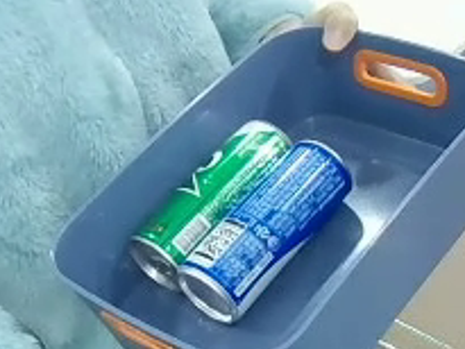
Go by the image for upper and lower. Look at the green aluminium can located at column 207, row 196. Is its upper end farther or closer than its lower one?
Farther
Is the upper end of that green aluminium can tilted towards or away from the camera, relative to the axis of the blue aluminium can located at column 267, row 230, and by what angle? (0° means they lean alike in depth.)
2° towards
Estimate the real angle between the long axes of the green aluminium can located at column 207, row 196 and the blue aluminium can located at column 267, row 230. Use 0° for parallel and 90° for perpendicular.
2°
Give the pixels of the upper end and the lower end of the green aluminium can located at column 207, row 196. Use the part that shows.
column 277, row 127 and column 139, row 267
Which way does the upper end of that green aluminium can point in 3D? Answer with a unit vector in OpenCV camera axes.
[0.64, -0.65, 0.41]
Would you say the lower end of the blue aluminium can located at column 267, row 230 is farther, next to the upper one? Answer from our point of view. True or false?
False
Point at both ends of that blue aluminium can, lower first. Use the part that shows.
column 198, row 307 and column 337, row 155
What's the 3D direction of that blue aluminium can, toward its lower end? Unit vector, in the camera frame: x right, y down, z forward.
[-0.62, 0.64, -0.45]
